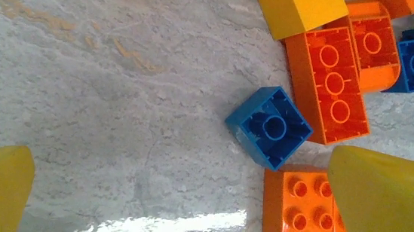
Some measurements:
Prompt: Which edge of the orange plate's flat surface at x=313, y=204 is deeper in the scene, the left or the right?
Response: right

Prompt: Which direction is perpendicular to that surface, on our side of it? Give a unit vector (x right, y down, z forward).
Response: (0.24, 0.04, -0.97)

